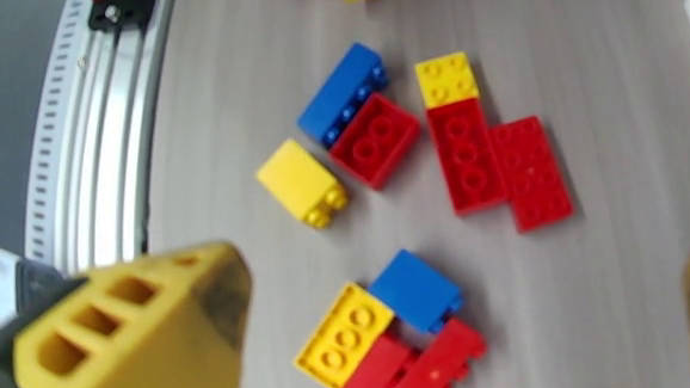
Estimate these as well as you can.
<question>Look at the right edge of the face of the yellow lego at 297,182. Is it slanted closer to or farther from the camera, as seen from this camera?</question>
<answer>closer</answer>
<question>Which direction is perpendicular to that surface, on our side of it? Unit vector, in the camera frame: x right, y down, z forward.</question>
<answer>(-0.20, -0.21, -0.96)</answer>
